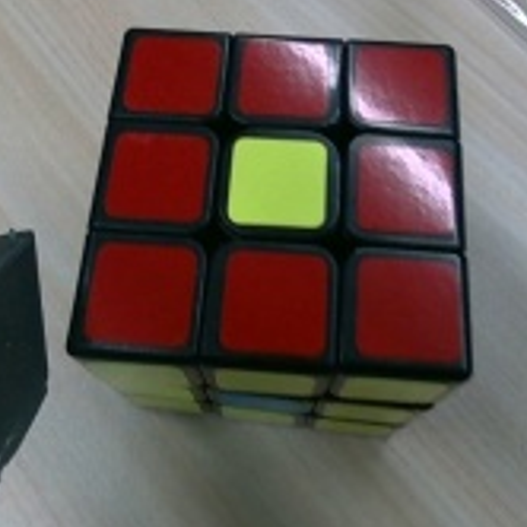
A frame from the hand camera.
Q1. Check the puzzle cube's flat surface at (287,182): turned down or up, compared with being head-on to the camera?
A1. Up

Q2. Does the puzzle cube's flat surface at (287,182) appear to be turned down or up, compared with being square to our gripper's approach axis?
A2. Up

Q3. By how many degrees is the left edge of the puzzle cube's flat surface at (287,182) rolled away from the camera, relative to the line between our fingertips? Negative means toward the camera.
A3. 0

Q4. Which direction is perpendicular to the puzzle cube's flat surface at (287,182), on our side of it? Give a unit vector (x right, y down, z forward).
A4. x=0.00, y=-0.34, z=-0.94

